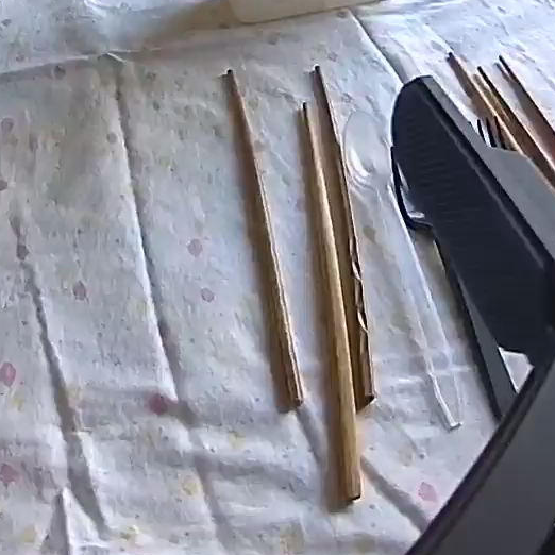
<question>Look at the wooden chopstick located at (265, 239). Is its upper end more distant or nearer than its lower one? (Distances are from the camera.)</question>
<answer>More distant.</answer>
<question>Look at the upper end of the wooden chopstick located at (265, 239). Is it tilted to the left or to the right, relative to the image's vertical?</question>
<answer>To the left.</answer>
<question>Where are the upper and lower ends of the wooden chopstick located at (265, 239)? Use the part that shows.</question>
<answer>(231, 68) and (293, 408)</answer>
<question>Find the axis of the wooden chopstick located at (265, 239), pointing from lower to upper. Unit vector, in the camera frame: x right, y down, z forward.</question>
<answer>[-0.17, -0.82, 0.54]</answer>
